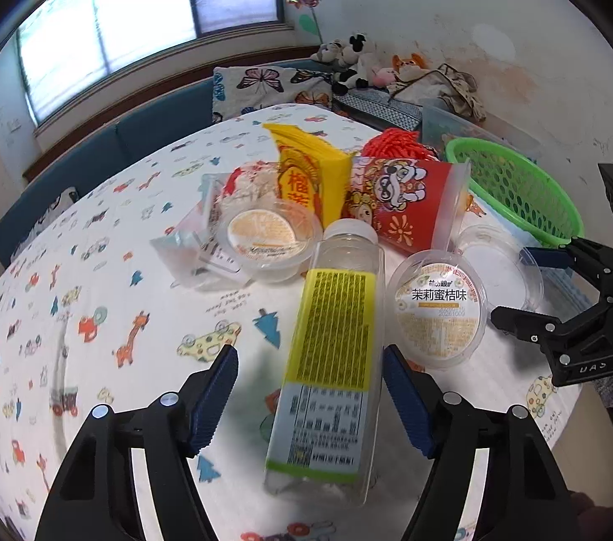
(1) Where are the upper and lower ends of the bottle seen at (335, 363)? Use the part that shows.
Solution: (350, 218) and (311, 503)
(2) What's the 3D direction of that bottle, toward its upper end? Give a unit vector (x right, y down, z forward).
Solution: (0.17, -0.77, 0.62)
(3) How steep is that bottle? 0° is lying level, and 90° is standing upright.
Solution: 2 deg
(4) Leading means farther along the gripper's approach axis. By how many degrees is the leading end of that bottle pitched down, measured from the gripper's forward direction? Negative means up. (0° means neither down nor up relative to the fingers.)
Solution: -39
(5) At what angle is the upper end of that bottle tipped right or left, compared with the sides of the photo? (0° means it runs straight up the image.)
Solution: 8 deg right
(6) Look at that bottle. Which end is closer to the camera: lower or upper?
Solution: lower
